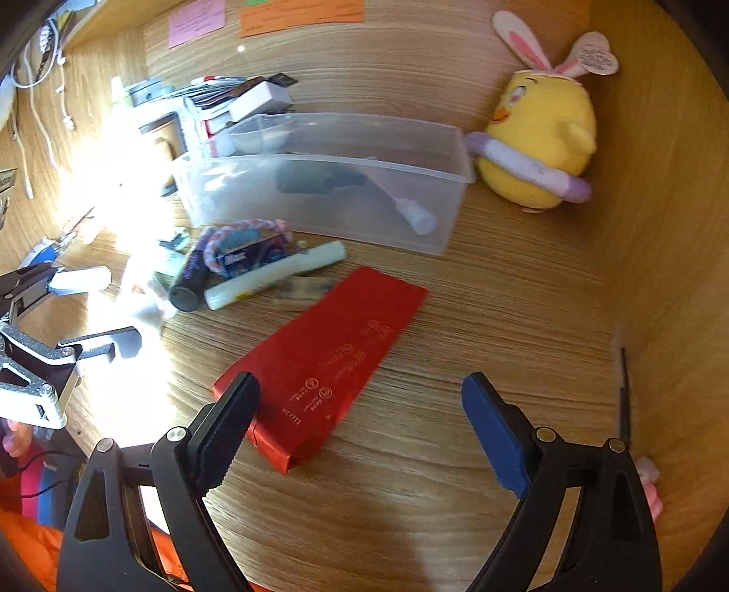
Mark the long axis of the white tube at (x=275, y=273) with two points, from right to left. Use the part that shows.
(x=344, y=246) and (x=207, y=302)
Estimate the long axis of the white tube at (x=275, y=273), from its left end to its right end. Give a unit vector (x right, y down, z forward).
x=0.86, y=-0.38, z=0.33
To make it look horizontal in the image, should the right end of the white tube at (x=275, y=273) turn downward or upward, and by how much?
Turn it downward by 22°
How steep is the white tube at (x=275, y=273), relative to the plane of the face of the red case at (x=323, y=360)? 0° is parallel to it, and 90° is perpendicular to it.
10°
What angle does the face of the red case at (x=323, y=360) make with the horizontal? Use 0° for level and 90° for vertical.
11°
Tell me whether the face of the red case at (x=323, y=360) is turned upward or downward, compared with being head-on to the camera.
Upward
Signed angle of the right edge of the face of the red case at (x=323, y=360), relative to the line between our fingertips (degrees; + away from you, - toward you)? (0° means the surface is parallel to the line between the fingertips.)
5
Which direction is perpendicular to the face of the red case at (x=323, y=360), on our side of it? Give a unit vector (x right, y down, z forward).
x=0.11, y=-0.77, z=-0.63
